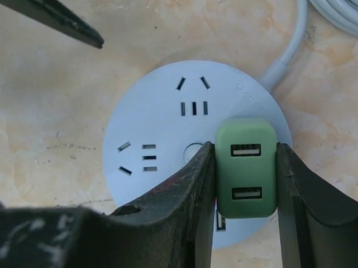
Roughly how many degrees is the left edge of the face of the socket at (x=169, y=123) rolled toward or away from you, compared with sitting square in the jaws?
0°
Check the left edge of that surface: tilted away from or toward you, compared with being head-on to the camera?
away
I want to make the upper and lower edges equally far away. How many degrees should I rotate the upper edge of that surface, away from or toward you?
turn it away from me by 3°
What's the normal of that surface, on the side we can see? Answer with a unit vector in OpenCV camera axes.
[-0.24, 0.08, -0.97]
